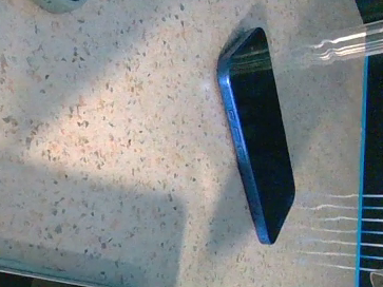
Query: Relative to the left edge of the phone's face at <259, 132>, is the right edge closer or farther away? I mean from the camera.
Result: farther away
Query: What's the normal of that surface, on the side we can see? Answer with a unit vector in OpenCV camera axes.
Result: x=0.88, y=-0.04, z=-0.47
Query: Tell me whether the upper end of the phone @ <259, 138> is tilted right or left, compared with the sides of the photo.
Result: left
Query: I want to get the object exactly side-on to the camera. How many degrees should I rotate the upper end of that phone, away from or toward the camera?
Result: turn it away from the camera by 24°
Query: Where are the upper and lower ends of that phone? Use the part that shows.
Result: <238, 33> and <278, 243>
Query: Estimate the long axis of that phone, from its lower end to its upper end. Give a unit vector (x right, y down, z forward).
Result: x=-0.23, y=-0.90, z=-0.37
